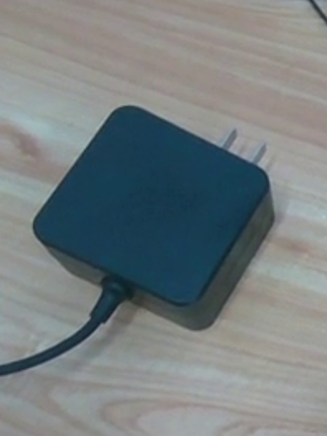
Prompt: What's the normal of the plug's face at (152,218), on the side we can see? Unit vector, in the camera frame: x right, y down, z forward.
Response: (-0.18, -0.43, -0.88)

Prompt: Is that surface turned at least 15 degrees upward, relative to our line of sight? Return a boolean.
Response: true

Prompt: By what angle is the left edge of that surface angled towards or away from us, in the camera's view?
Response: 13 degrees away from us

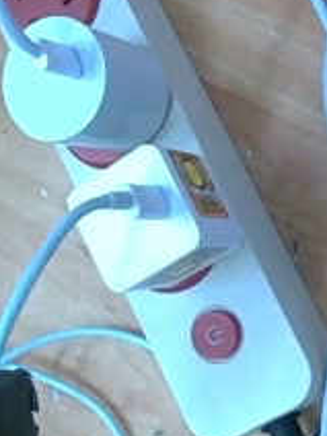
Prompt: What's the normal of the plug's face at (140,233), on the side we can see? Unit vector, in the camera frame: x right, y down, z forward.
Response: (-0.43, 0.03, -0.90)

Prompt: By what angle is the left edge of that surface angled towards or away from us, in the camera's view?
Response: 27 degrees away from us

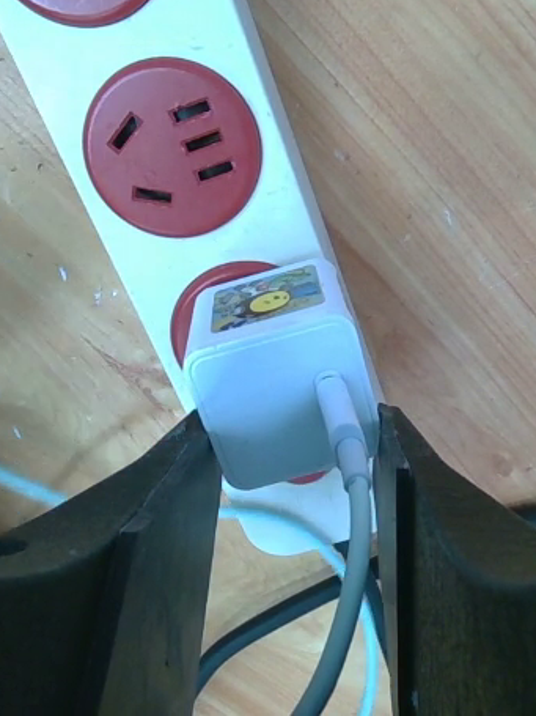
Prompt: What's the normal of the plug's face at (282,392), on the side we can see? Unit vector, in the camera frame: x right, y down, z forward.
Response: (0.07, 0.40, -0.91)

